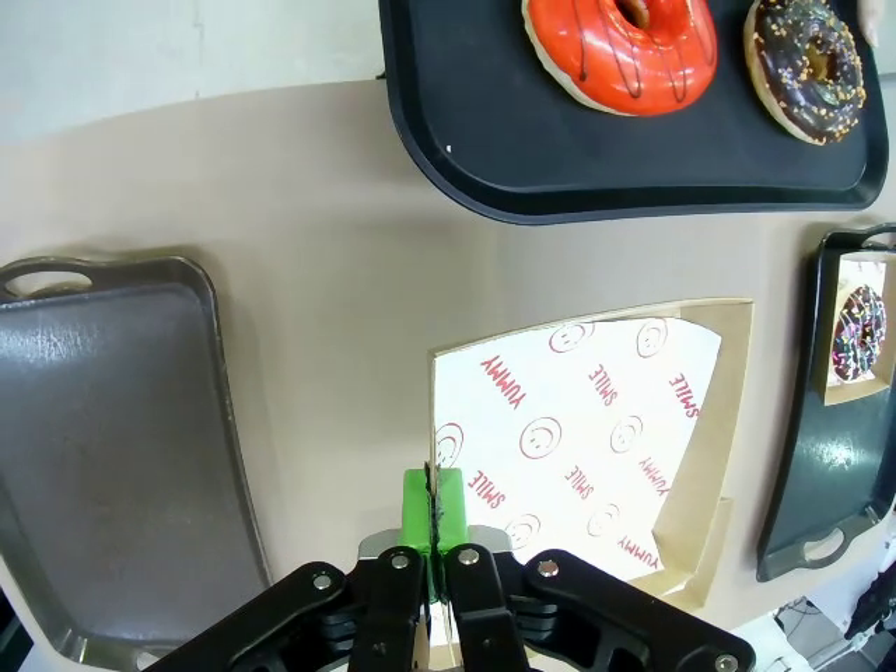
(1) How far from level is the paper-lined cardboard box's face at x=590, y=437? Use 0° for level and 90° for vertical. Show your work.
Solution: Normal (right, down, forward): [0.26, 0.26, -0.93]
Up: [0.16, 0.22, -0.96]
Result: 6°
